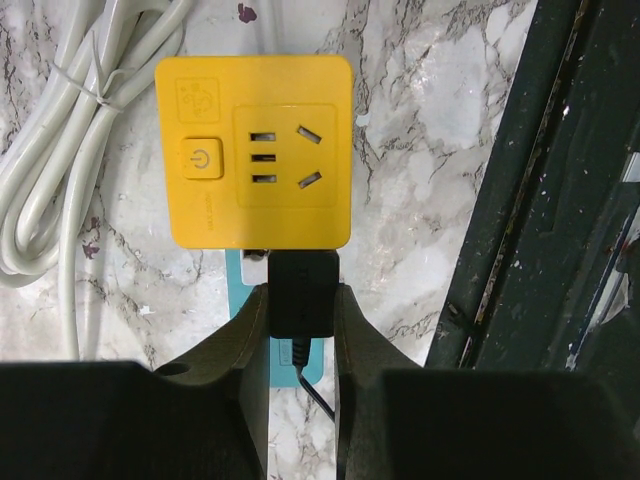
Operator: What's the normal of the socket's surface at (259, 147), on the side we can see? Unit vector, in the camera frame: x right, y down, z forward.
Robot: x=0.03, y=0.26, z=-0.96
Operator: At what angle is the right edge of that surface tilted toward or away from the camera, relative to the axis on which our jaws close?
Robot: 2° away
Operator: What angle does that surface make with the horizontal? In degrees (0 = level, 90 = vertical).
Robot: 1°
